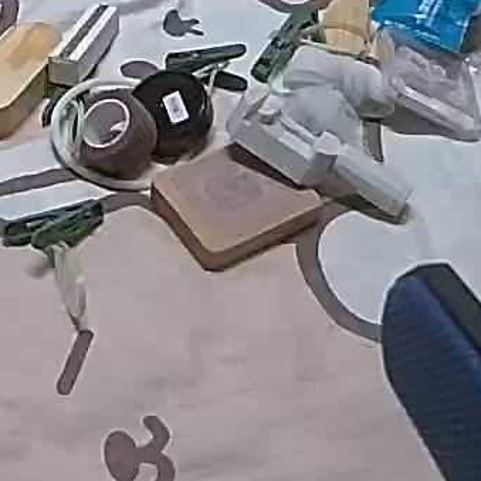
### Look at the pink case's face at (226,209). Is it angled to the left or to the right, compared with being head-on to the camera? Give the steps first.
Normal (right, down, forward): [0.14, -0.65, -0.75]
Result: Right

